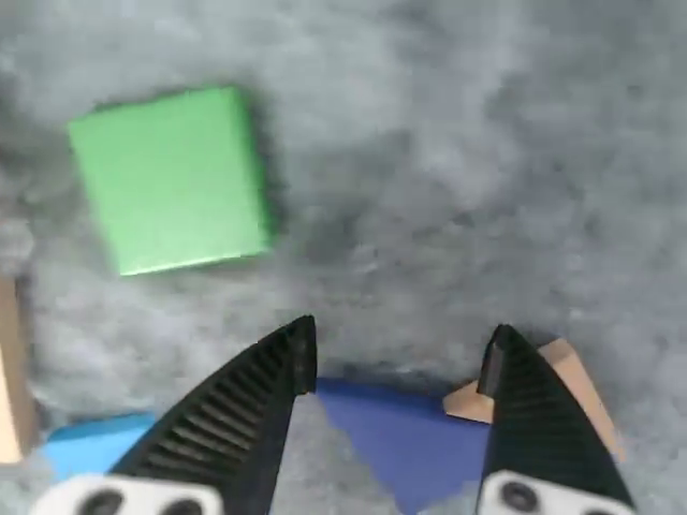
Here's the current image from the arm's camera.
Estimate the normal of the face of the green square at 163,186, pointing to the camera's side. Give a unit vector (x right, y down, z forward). [-0.01, 0.26, -0.96]
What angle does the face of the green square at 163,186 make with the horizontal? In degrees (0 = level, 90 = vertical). 5°
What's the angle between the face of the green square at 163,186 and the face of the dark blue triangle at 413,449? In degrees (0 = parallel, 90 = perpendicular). 9°
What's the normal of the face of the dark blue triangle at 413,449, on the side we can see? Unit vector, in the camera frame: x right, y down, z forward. [-0.05, 0.40, -0.91]
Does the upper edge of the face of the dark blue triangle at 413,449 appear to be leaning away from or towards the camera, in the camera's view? towards
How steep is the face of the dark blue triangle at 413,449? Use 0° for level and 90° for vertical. 4°
